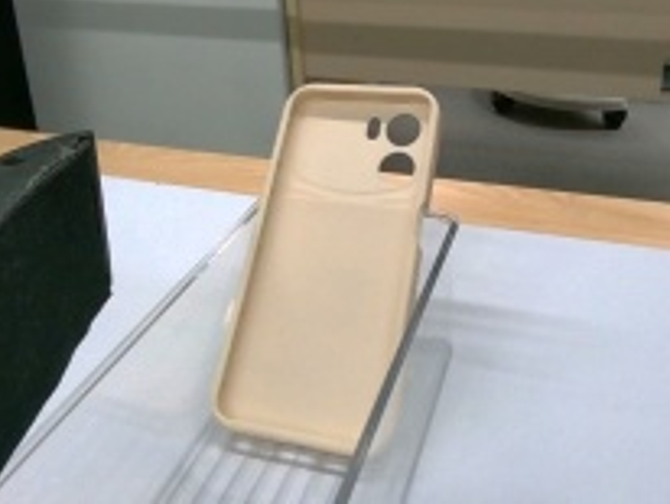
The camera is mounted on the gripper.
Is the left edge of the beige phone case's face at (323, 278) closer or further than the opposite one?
further

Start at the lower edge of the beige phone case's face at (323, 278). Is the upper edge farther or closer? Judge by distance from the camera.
farther

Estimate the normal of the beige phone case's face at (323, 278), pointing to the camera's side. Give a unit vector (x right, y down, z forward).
(-0.24, -0.34, -0.91)

